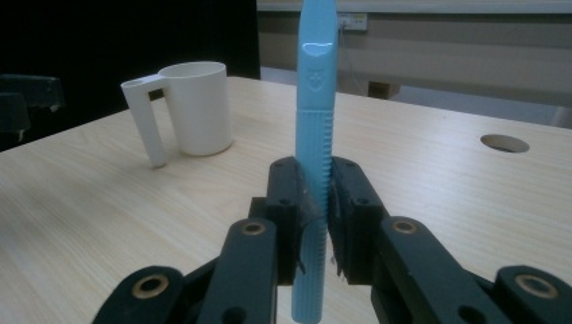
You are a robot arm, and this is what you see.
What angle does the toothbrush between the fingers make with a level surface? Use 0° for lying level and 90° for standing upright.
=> 73 deg
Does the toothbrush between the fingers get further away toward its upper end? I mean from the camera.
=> no
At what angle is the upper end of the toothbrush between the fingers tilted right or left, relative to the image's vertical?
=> right by 1 deg
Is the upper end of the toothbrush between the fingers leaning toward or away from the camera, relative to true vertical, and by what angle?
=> away by 17 deg
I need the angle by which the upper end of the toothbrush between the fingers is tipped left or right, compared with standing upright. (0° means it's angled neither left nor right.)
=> right by 1 deg
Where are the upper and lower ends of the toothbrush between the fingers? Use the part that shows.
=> [319, 0] and [312, 323]
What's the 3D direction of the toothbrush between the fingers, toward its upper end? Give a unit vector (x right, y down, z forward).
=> (-0.01, -0.96, -0.27)
